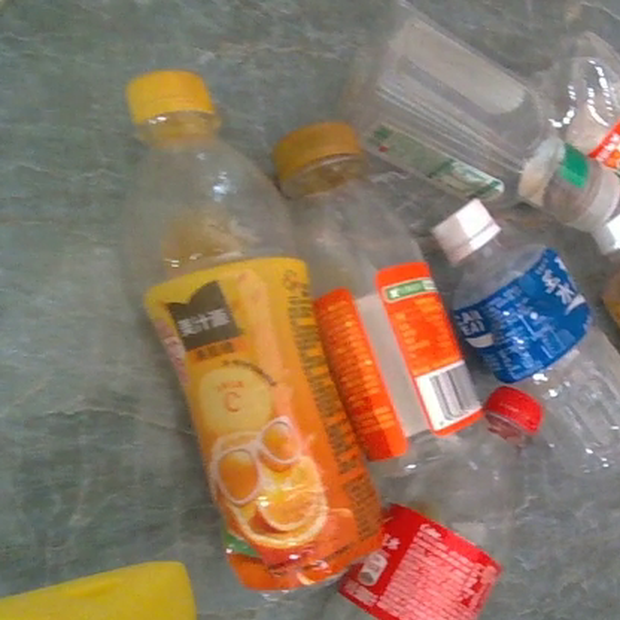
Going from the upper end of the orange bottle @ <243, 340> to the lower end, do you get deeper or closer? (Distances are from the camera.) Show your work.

Ends: lower <325, 578>; upper <153, 72>
Axis, upper to lower (right, down, forward): (0.30, 0.94, -0.14)
Result: closer

